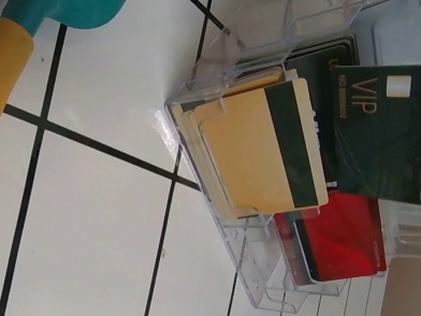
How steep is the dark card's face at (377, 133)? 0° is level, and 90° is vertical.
87 degrees

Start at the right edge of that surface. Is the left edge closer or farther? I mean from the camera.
farther

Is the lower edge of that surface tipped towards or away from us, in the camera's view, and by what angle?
away from us by 36 degrees

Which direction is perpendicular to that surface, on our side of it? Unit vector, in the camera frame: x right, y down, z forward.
[-0.38, 0.61, -0.69]

